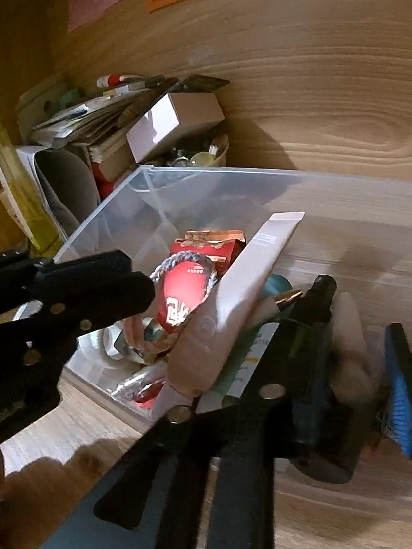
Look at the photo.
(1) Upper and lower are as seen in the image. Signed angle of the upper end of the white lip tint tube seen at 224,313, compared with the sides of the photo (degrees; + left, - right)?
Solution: -31
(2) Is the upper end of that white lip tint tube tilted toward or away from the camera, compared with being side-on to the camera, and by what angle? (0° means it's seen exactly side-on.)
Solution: away from the camera by 1 deg
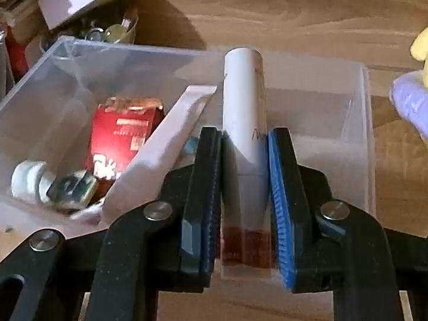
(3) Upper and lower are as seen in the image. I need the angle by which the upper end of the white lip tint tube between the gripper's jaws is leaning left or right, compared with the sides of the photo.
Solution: left by 1 deg
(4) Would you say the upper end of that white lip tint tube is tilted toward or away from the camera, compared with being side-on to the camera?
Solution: away from the camera
